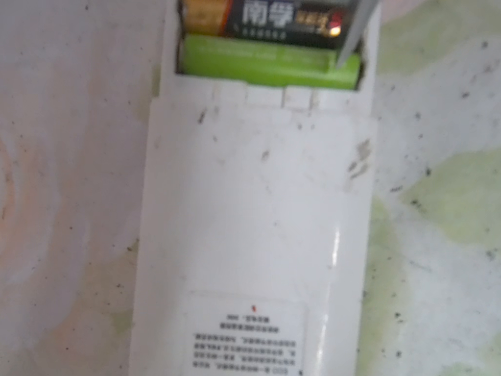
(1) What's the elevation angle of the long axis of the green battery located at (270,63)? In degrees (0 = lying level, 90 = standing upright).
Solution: 14°
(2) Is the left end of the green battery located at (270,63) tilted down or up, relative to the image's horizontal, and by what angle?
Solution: 5° up
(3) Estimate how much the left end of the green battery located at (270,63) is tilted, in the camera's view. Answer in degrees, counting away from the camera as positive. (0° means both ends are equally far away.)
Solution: -3
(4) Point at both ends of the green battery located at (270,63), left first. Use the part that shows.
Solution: (182,55) and (359,72)
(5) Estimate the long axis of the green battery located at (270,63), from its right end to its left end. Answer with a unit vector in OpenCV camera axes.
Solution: [-1.00, -0.09, -0.03]
